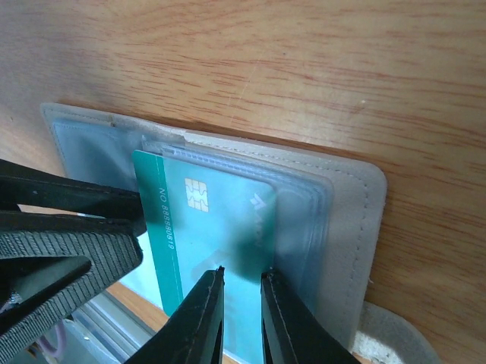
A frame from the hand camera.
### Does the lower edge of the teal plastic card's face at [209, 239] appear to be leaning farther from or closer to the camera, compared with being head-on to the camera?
Farther.

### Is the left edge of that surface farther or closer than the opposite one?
Farther.

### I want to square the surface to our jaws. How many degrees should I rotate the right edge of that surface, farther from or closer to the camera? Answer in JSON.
{"turn": "farther", "degrees": 32}

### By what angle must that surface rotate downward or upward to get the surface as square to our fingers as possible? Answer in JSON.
{"turn": "up", "degrees": 2}

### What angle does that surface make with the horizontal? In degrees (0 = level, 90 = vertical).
4°.

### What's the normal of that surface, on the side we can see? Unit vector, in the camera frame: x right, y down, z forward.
x=-0.53, y=0.41, z=-0.75

